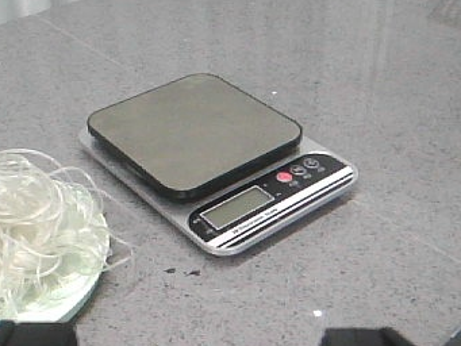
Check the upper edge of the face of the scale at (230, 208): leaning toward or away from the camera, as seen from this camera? Away
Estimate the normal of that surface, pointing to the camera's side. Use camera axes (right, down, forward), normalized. (0.06, -0.76, -0.65)
